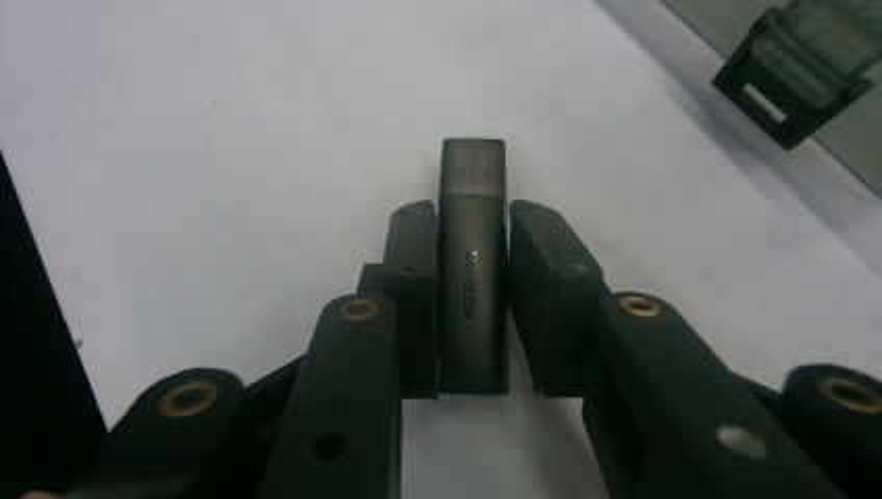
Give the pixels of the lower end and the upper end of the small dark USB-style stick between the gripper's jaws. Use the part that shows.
(474,393) and (470,139)
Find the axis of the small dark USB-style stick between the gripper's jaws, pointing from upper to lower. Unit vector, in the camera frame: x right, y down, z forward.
(0.00, 0.97, -0.25)
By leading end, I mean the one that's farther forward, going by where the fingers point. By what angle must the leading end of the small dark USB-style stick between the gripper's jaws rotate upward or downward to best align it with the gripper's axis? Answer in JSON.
{"turn": "down", "degrees": 58}
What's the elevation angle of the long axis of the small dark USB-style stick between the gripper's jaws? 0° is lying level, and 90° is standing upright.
2 degrees
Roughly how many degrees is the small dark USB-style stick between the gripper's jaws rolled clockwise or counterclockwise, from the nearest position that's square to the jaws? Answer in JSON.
{"direction": "none", "degrees": 0}
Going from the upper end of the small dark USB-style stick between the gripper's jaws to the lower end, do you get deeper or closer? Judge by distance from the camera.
Closer
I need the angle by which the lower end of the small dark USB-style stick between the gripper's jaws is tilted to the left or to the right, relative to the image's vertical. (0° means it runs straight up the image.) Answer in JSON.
{"direction": "right", "degrees": 1}
